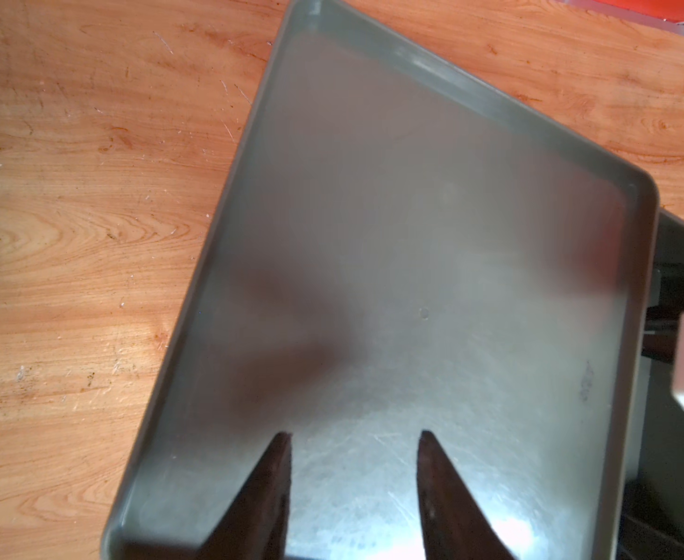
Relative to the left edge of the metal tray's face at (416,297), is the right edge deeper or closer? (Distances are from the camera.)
deeper
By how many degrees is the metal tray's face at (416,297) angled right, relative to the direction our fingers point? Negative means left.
14
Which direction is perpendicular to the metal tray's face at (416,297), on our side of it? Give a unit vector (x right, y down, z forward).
(0.18, -0.03, -0.98)
